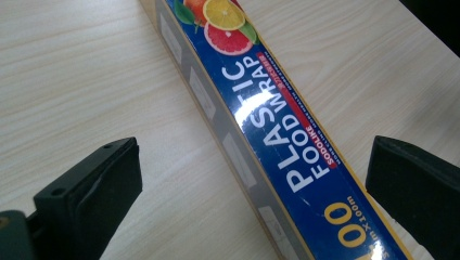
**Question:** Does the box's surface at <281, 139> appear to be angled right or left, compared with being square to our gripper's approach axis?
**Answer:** Right.

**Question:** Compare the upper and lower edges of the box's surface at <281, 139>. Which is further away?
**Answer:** The upper edge.

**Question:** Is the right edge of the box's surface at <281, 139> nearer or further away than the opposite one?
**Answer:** Further away.

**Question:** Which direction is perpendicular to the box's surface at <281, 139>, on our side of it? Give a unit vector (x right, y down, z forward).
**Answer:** x=0.16, y=-0.34, z=-0.93

